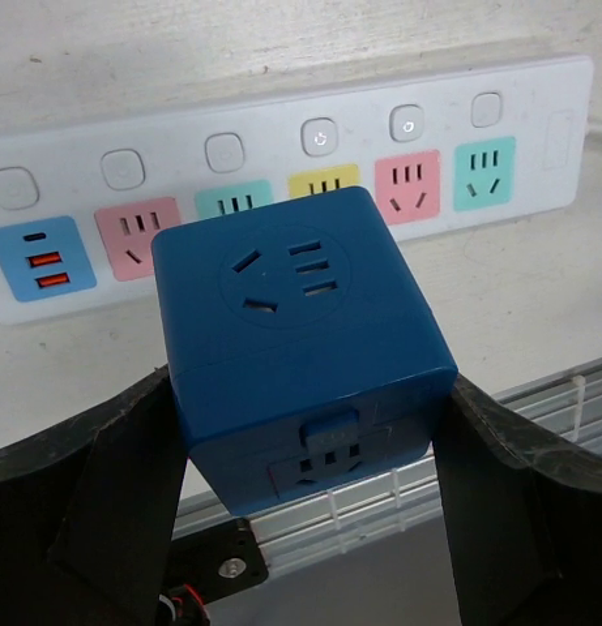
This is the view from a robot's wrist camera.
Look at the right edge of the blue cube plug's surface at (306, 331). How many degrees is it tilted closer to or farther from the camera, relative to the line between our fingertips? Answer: closer to the camera by 1°
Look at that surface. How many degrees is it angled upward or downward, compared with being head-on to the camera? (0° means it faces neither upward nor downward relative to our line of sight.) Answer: upward by 30°
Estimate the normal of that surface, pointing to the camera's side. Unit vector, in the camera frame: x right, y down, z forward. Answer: x=-0.08, y=-0.53, z=-0.85
